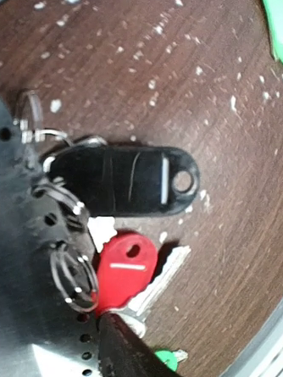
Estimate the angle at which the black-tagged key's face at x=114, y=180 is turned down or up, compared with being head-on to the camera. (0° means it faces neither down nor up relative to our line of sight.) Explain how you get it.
Normal (right, down, forward): (0.26, 0.12, -0.96)
Result: 6° down
